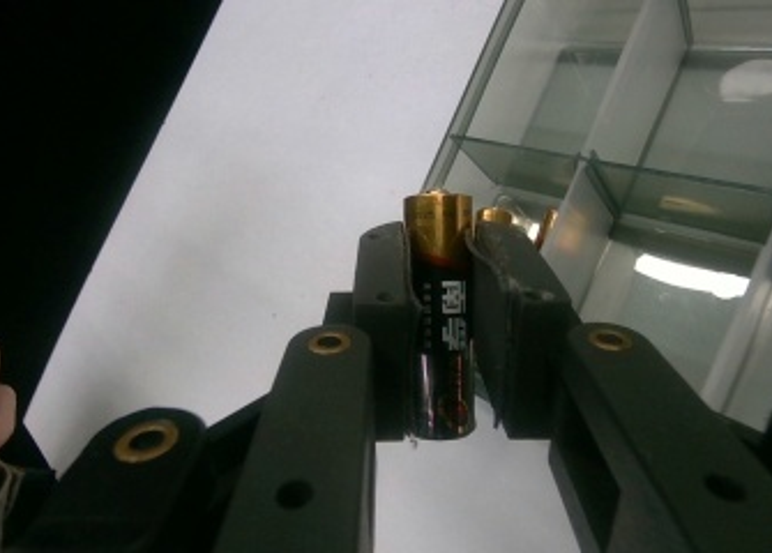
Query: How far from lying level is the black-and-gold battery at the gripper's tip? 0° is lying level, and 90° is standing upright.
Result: 13°
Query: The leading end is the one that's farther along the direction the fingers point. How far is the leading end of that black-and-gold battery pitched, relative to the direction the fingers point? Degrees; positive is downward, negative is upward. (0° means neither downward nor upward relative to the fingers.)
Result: -66
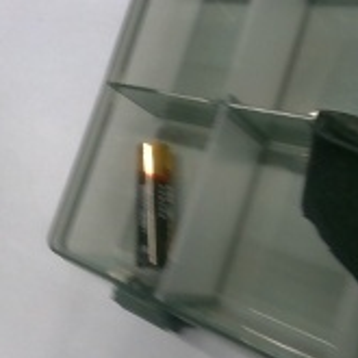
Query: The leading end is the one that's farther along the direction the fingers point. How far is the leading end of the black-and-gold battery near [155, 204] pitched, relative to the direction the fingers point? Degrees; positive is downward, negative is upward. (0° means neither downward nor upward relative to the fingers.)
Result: -60
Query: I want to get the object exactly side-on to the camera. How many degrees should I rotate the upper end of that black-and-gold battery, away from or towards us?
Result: Turn it 6° towards us
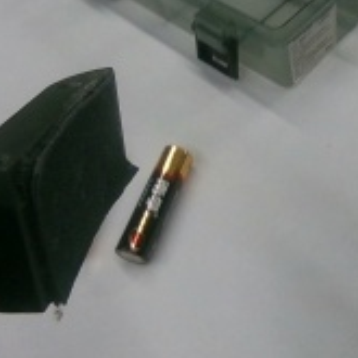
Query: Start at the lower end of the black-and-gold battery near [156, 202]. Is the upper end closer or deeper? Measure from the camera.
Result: Deeper
